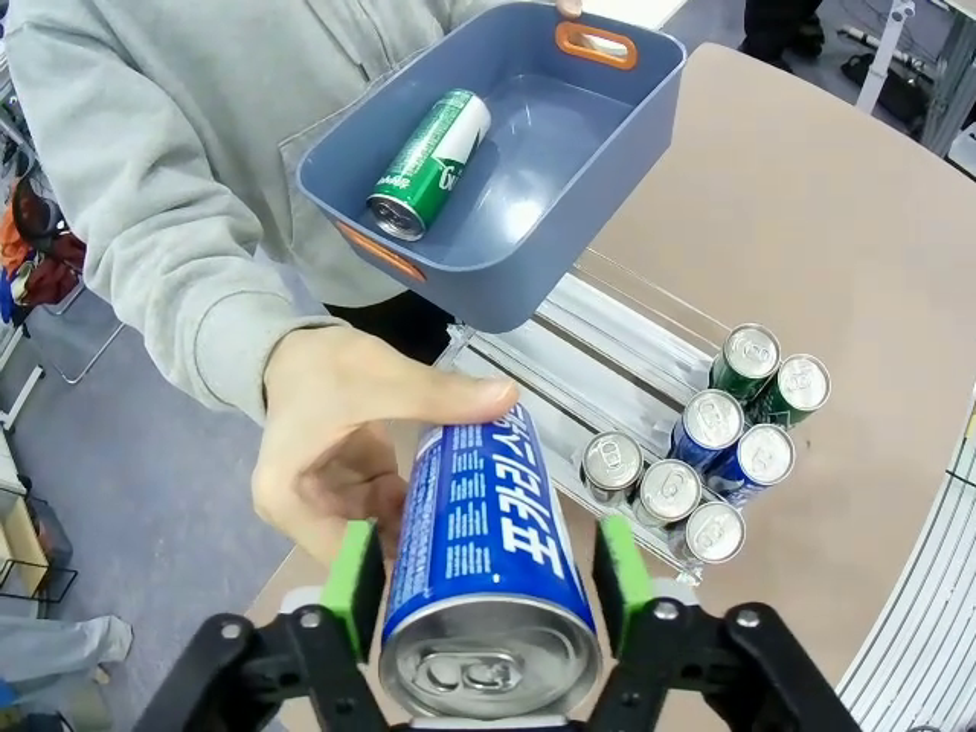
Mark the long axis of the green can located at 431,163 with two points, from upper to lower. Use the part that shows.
477,95 and 387,233
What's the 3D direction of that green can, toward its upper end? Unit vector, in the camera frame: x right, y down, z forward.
(0.41, -0.87, 0.27)
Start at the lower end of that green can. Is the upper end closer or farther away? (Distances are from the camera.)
farther away
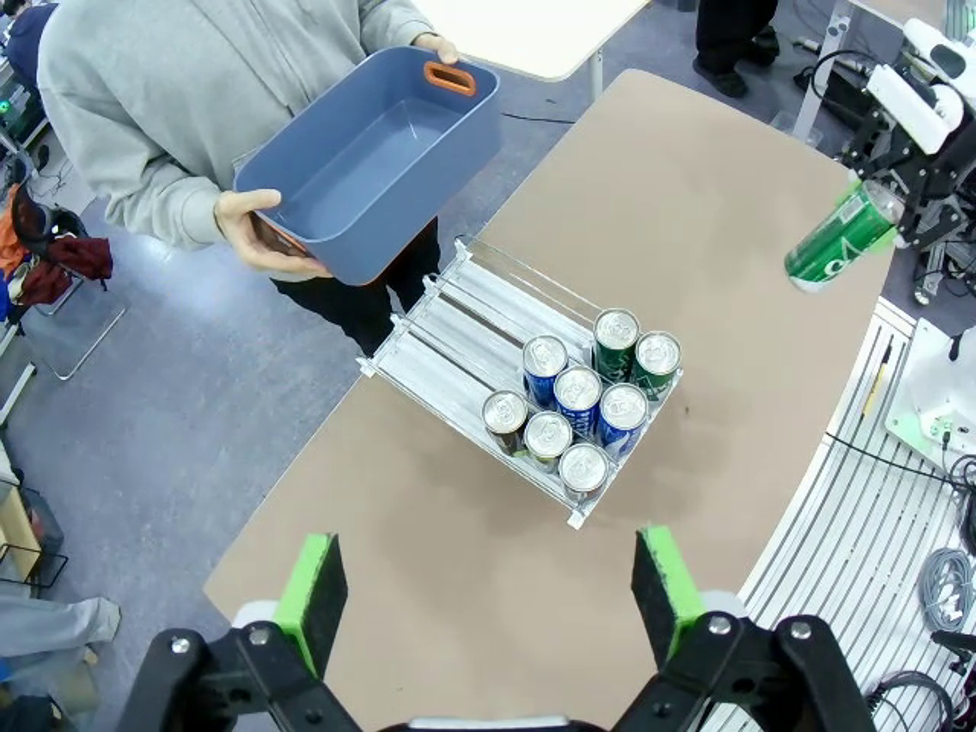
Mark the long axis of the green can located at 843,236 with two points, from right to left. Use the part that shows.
891,188 and 794,284
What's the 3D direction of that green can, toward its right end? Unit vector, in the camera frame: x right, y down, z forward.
(0.25, -0.47, -0.85)
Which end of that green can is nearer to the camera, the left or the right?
the right end
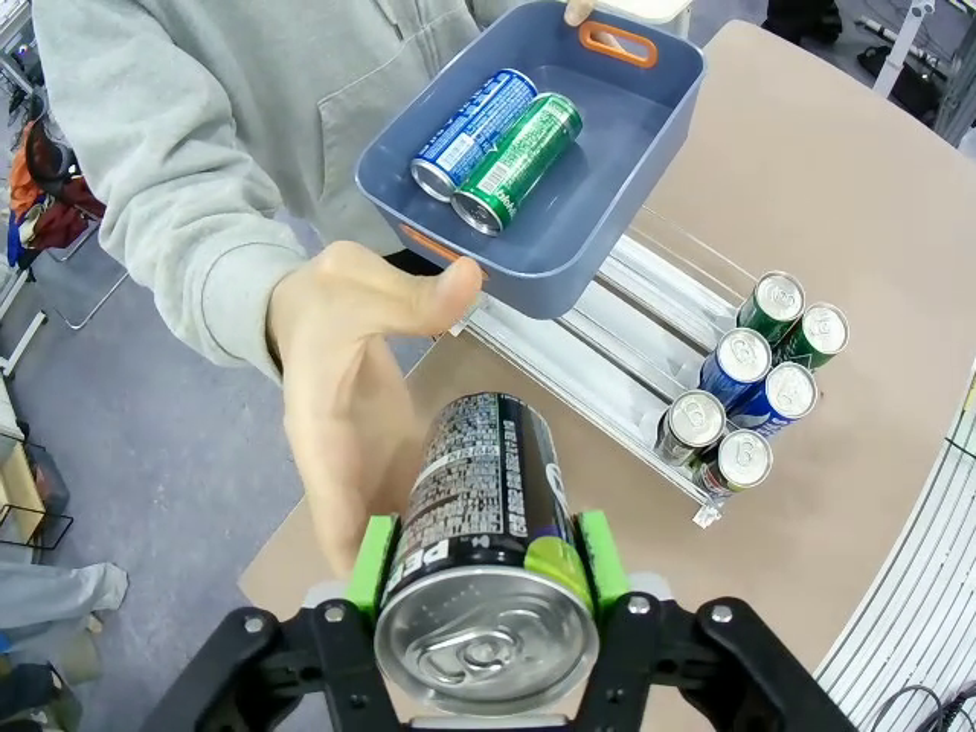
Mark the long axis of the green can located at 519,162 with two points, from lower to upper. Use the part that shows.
468,224 and 571,101
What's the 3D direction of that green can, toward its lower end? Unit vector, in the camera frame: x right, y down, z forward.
(-0.58, 0.80, -0.15)
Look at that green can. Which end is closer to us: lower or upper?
the lower end
